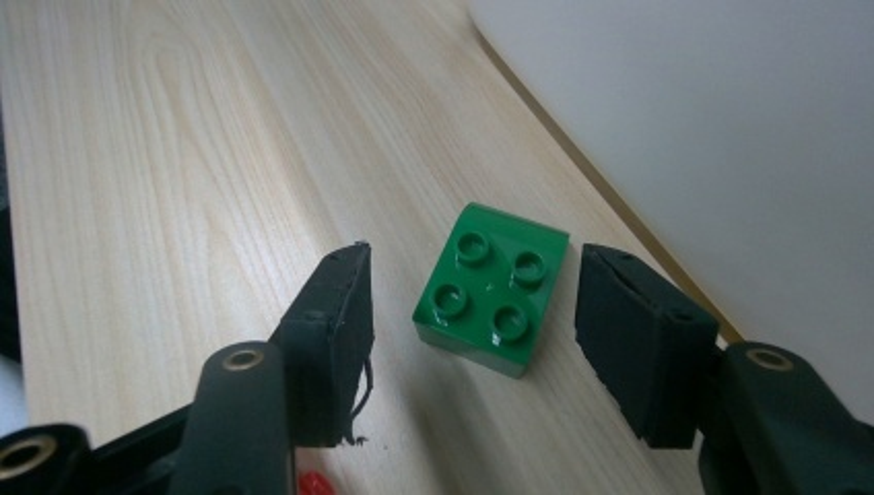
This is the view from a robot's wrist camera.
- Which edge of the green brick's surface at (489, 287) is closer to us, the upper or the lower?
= lower
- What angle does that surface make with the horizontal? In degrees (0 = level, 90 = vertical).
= 0 deg
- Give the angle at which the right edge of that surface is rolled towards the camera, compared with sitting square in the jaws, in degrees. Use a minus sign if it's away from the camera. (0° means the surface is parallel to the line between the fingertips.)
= 5
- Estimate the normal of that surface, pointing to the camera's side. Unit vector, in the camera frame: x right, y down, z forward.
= x=-0.07, y=-0.44, z=-0.89
